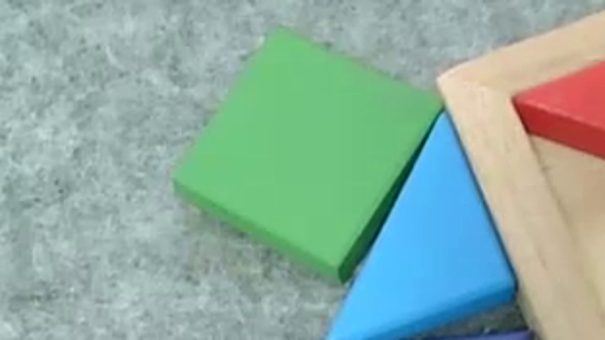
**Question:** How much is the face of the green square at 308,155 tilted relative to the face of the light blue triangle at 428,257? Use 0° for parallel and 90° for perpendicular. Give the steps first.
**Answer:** Normal (right, down, forward): x=-0.14, y=-0.51, z=-0.85
Other normal: x=-0.16, y=-0.52, z=-0.84
Result: 1 deg.

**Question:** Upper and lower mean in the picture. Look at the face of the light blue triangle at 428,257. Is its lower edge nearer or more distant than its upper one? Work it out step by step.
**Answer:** Normal (right, down, forward): x=-0.16, y=-0.52, z=-0.84
Result: Nearer.

